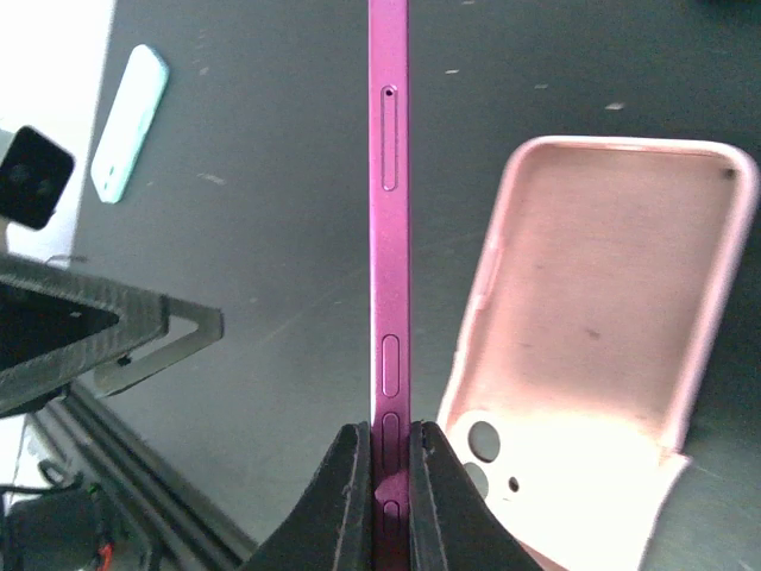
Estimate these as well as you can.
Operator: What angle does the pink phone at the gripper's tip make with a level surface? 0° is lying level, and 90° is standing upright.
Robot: 6°
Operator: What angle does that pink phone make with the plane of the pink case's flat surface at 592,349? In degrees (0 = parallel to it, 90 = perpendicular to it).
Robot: 7°
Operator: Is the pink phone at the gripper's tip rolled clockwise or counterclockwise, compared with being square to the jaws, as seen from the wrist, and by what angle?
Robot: 0°
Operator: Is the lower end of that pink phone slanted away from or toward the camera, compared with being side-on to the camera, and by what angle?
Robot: 1° toward
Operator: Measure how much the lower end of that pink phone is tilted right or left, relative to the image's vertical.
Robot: 0°
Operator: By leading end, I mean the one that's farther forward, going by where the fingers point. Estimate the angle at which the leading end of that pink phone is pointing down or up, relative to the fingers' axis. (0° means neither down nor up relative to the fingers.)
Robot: 64° up
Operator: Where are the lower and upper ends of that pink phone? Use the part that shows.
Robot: 390,570 and 390,0
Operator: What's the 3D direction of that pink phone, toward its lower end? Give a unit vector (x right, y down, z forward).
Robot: [0.00, 1.00, -0.01]
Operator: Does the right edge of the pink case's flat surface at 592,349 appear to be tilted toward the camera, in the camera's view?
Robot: yes
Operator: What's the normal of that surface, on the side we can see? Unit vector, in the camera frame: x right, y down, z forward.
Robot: [-0.64, -0.12, -0.76]
